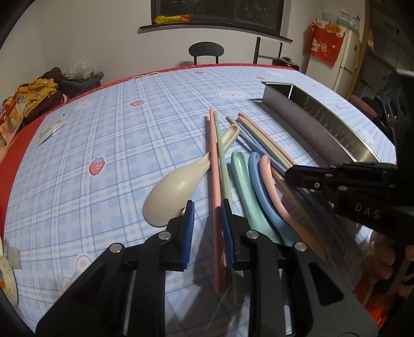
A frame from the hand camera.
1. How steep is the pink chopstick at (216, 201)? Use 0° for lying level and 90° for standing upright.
2°
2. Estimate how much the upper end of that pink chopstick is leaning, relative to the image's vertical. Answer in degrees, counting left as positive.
3
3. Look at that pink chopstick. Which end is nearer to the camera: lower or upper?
The lower end
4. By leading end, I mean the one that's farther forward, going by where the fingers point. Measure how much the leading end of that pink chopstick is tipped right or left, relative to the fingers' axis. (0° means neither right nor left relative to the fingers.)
1° left
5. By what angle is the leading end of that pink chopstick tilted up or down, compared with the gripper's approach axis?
35° up
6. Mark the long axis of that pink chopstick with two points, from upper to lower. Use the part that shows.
(211, 107) and (219, 293)
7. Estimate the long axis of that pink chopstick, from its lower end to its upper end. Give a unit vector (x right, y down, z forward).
(-0.01, -0.78, 0.62)
